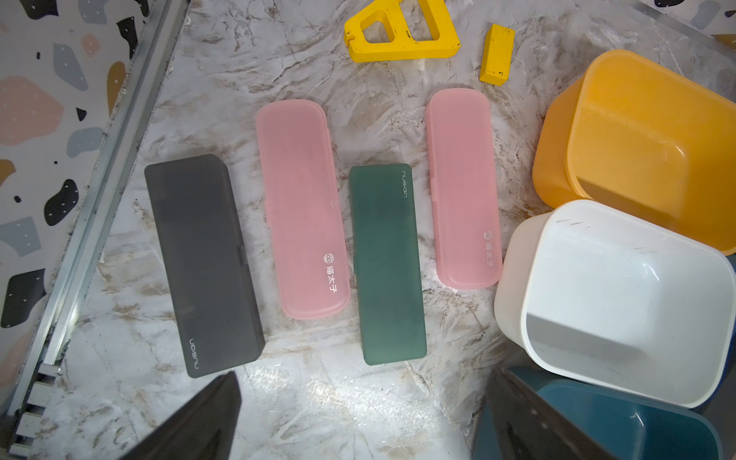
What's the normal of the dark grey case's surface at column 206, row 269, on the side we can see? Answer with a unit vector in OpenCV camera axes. [0.16, -0.08, -0.98]
